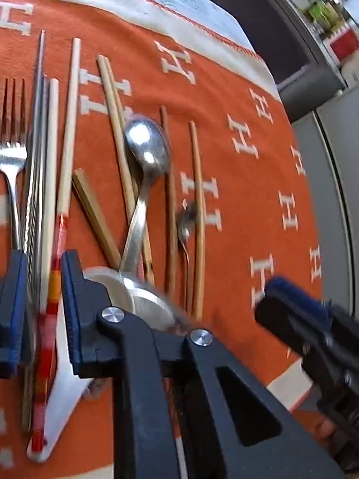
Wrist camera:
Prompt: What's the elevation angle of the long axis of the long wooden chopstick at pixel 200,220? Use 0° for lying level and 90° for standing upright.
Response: 1 degree.

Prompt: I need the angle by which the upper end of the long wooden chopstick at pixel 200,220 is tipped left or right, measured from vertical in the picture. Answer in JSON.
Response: {"direction": "left", "degrees": 1}

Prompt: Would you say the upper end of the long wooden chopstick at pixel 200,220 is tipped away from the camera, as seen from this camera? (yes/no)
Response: Yes.

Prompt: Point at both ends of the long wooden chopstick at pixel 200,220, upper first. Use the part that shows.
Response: 191,120 and 196,320

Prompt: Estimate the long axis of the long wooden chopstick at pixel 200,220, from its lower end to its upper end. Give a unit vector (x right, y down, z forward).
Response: [0.00, -0.97, 0.23]

